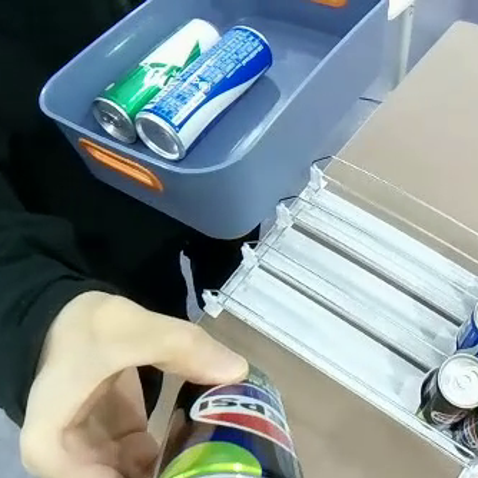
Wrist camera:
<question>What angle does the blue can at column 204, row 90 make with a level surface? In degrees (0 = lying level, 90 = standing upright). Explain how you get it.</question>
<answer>Ends: right column 263, row 37; left column 147, row 146
Axis, left to right (right, down, forward): (0.59, -0.72, 0.36)
Up: (-0.13, -0.52, -0.84)
Result: 0°</answer>
